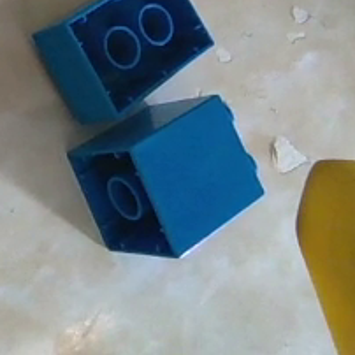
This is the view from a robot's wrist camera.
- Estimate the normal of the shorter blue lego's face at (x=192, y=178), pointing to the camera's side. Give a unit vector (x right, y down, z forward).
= (0.65, -0.06, -0.76)
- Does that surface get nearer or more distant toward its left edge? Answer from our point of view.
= Nearer
